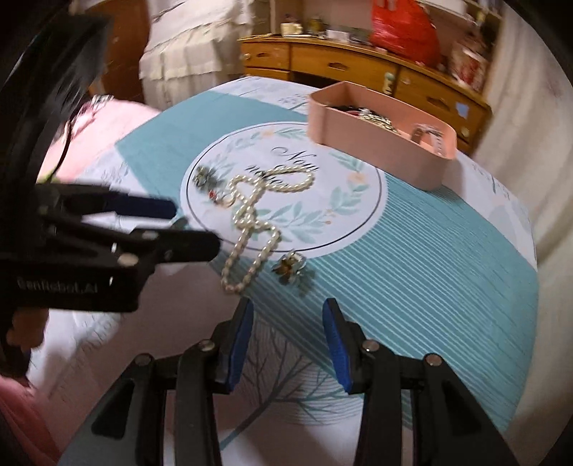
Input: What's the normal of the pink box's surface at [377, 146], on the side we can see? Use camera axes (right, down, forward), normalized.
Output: x=-0.57, y=0.69, z=-0.45
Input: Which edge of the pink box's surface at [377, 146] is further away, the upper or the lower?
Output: The lower edge
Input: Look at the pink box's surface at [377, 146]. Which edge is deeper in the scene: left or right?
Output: The left edge
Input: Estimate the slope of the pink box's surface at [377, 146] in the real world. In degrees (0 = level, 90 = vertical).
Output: 89°
